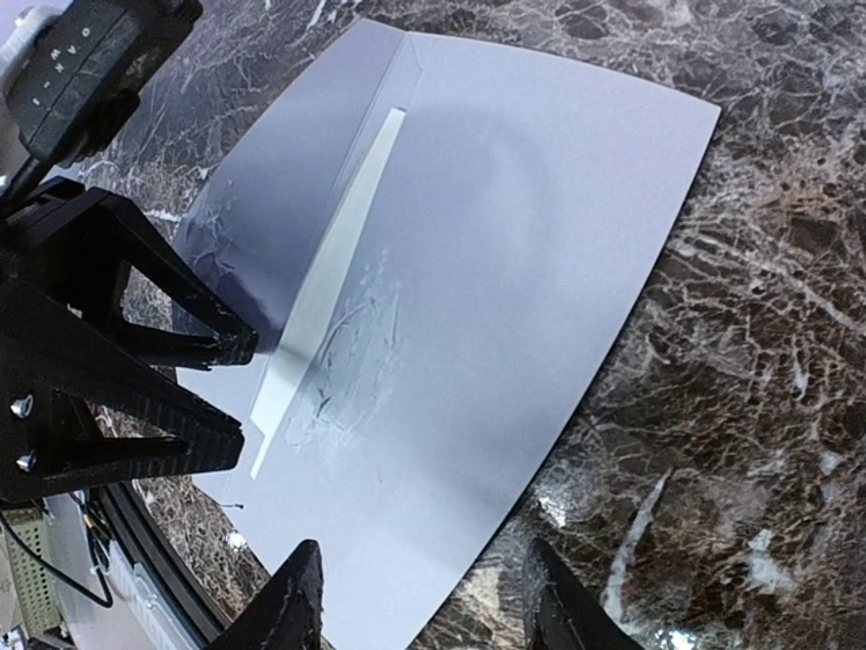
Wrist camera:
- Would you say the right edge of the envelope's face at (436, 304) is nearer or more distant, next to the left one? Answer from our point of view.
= nearer
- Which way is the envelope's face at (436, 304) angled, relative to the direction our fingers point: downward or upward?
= upward
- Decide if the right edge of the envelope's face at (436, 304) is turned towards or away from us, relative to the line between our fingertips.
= towards us
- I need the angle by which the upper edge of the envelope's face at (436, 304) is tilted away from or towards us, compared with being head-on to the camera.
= away from us by 6°
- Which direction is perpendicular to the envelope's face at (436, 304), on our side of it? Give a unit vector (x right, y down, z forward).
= x=-0.52, y=-0.05, z=-0.85
